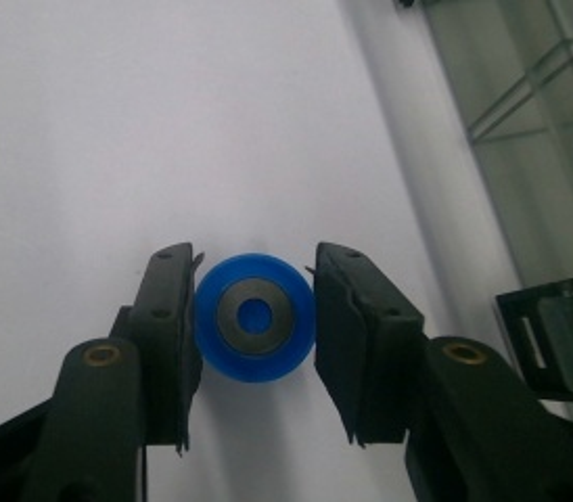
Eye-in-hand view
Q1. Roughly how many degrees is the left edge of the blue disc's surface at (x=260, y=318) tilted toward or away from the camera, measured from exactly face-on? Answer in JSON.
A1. {"direction": "toward", "degrees": 4}

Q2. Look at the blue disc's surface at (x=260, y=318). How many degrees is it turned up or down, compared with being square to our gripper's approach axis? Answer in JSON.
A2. {"direction": "up", "degrees": 22}

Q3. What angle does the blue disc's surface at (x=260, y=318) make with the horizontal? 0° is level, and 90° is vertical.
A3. 8 degrees

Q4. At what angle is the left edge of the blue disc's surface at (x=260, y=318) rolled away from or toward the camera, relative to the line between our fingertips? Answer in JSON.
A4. {"direction": "away", "degrees": 2}

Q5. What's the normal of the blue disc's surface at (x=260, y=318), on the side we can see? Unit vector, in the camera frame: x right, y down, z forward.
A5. x=0.13, y=-0.08, z=-0.99

